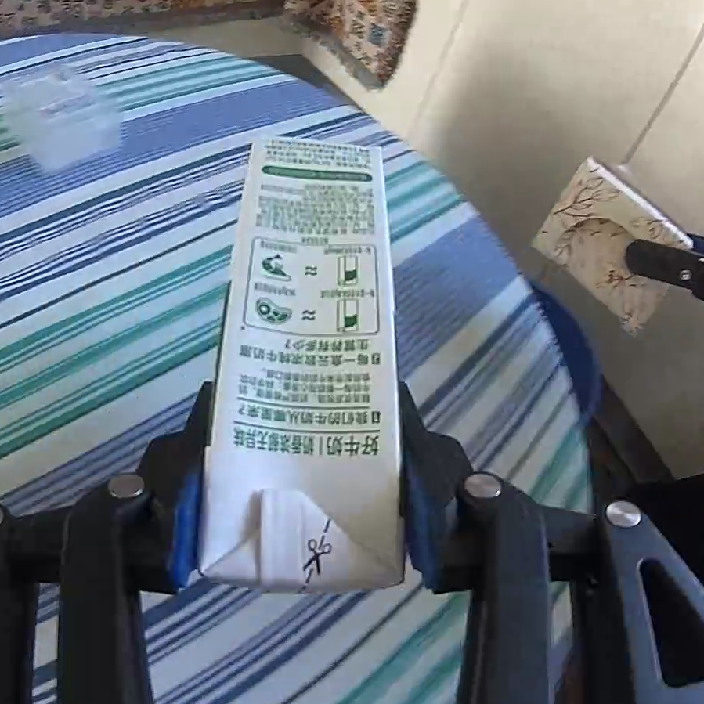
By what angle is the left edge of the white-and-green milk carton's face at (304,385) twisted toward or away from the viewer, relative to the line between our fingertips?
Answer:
0°
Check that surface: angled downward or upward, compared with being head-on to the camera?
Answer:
upward
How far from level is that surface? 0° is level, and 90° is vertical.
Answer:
14°
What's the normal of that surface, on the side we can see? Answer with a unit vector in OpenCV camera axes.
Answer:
x=0.10, y=-0.42, z=-0.90
